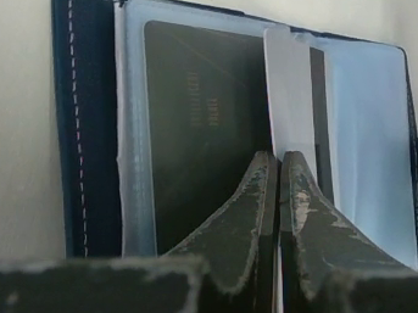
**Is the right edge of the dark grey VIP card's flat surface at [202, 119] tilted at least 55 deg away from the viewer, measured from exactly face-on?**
no

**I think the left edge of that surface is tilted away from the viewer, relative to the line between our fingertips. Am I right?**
no

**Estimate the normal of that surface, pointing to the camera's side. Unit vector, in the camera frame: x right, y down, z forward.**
x=0.62, y=-0.03, z=-0.79

